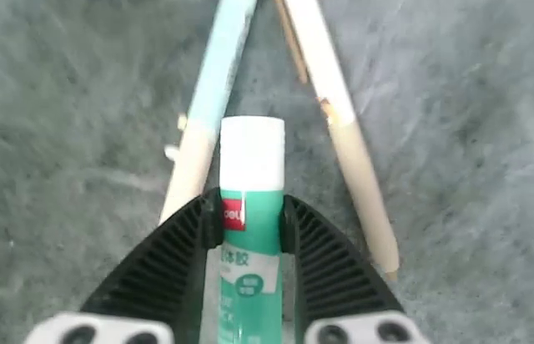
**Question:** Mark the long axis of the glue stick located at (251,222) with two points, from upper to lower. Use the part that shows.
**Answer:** (254,116) and (247,343)

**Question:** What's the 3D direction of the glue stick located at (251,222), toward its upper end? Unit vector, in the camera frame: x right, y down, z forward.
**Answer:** [0.03, -0.99, -0.15]

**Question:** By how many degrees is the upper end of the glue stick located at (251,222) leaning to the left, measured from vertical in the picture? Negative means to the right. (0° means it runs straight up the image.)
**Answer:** -2

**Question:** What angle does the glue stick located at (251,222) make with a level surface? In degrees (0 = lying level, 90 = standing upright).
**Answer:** 3°

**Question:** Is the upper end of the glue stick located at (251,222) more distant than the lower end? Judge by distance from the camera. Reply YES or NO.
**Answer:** NO

